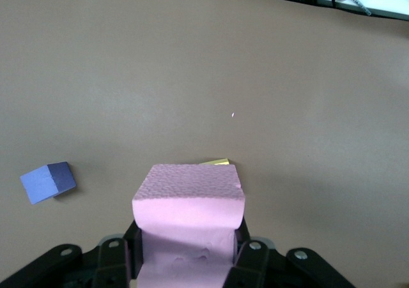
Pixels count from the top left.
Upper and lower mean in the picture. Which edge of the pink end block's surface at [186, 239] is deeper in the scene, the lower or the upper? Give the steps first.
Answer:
Normal (right, down, forward): [-0.01, 0.26, -0.97]
Result: Lower.
